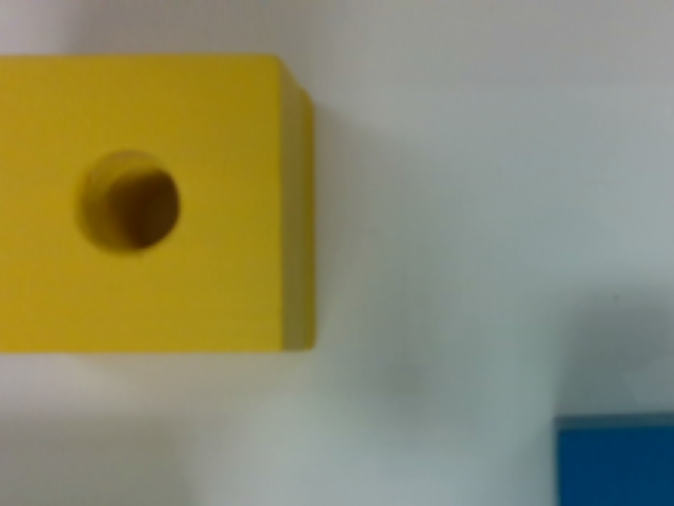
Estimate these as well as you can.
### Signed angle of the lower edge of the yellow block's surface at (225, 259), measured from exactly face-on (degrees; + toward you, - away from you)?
4

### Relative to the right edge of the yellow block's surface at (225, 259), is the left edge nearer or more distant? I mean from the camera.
More distant.

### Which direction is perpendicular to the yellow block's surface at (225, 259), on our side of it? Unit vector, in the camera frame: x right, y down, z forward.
x=-0.13, y=-0.07, z=-0.99

